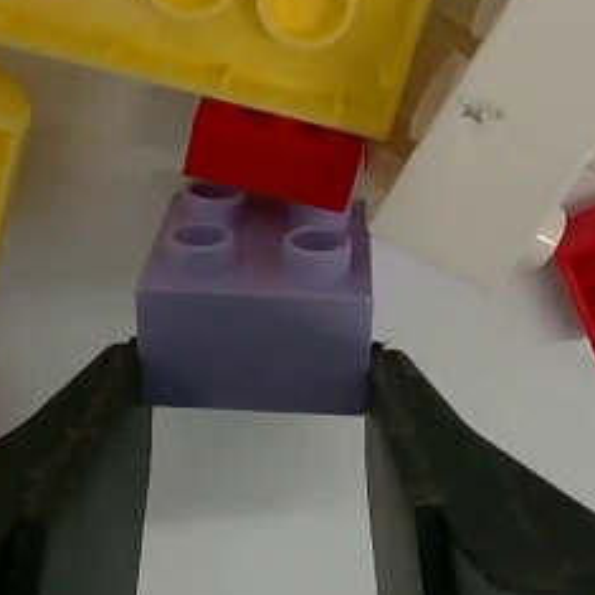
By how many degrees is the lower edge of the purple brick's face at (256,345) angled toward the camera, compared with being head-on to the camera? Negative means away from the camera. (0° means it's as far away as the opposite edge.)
-32
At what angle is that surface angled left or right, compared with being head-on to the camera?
left by 4°
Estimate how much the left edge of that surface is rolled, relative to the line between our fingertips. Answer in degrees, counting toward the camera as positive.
-2
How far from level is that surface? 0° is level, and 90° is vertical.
2°
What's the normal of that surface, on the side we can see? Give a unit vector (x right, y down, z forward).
(-0.03, 0.49, -0.87)
